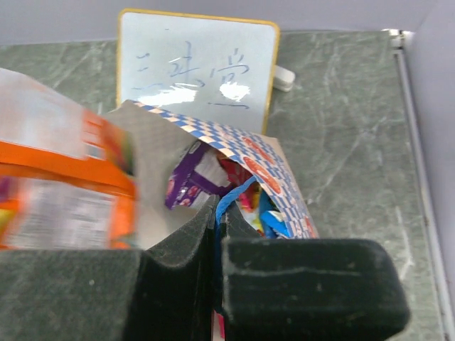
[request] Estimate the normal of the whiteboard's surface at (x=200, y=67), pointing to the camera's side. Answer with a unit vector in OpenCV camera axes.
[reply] x=-0.17, y=0.26, z=-0.95
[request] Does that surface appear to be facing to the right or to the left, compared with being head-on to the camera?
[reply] left
